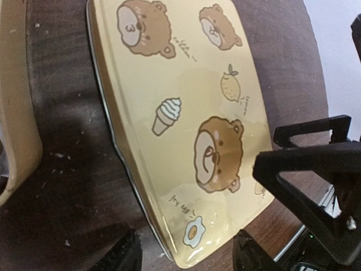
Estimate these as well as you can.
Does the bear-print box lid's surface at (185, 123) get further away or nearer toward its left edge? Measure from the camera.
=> nearer
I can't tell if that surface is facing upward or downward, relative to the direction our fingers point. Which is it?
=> up
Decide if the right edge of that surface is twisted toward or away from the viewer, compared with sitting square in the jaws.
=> away
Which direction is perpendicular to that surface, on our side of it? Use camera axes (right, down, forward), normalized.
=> (0.54, 0.01, -0.84)
